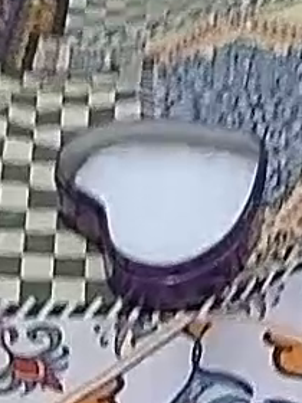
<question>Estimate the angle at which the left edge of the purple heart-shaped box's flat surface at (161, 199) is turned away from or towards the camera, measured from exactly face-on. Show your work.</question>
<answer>Normal (right, down, forward): [-0.10, -0.65, -0.76]
Result: 7° away from the camera</answer>
